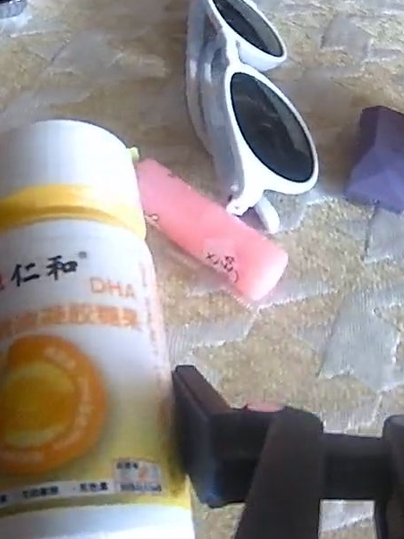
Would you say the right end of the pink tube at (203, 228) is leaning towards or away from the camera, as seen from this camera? Towards
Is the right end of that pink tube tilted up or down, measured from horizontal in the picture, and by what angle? 38 degrees down
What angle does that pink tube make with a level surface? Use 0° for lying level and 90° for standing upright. 1 degree
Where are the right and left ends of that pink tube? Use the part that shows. (275, 286) and (131, 172)
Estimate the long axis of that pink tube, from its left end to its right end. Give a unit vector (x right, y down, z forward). (0.76, 0.62, -0.22)
